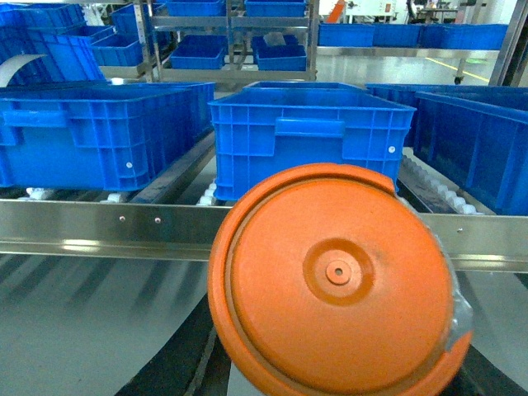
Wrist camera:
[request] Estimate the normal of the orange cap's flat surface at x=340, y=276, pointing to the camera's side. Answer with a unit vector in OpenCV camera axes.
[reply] [-0.02, -0.13, -0.99]
